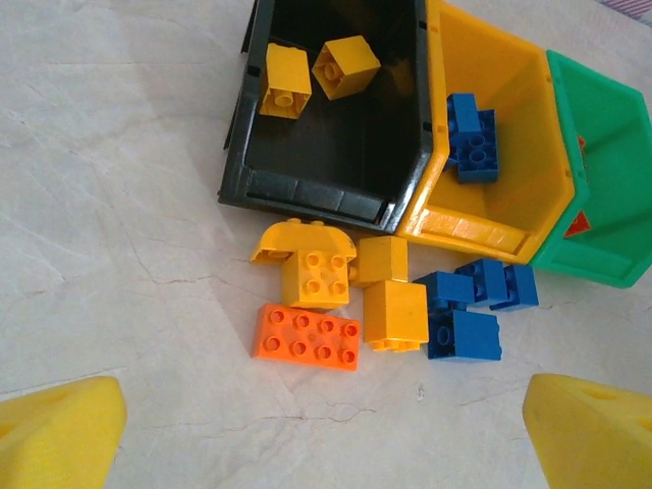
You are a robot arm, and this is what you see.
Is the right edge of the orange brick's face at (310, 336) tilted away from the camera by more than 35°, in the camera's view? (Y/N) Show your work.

Normal (right, down, forward): [0.37, -0.26, -0.89]
Result: N

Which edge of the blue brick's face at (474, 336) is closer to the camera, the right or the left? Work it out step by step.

Normal (right, down, forward): [0.37, -0.32, -0.87]
Result: left

